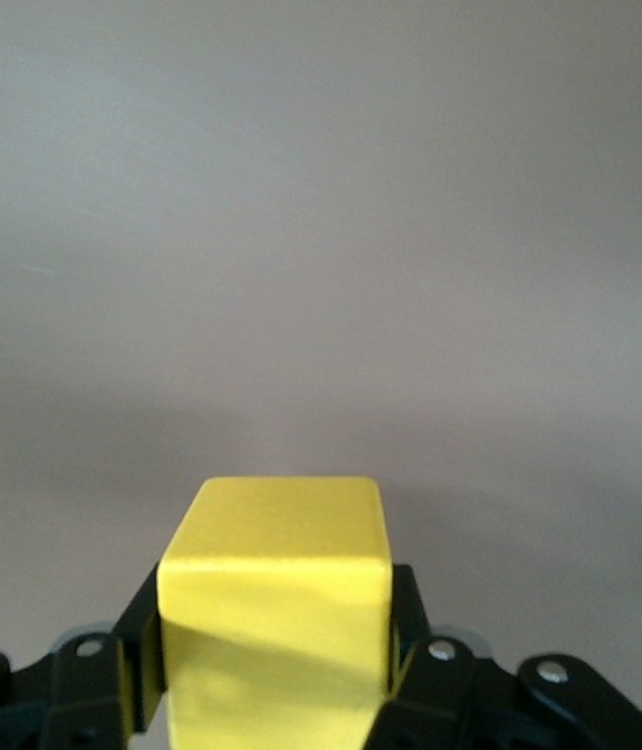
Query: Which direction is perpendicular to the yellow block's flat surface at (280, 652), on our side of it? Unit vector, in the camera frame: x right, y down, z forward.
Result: x=0.01, y=0.14, z=-0.99
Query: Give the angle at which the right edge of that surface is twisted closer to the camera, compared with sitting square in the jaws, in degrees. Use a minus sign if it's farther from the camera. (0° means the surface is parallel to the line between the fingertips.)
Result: 0
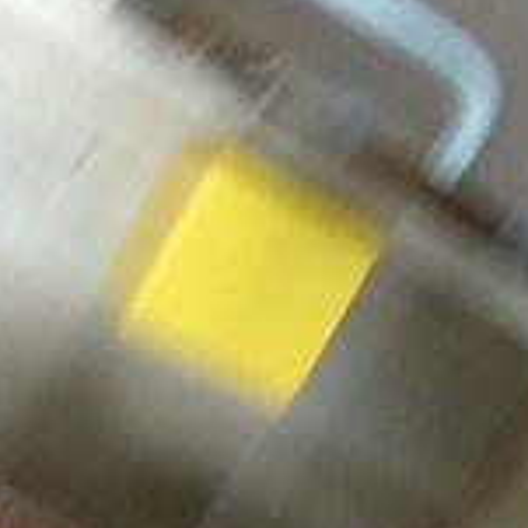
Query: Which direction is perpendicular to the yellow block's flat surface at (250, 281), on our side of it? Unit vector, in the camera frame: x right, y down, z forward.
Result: x=0.19, y=0.18, z=-0.97
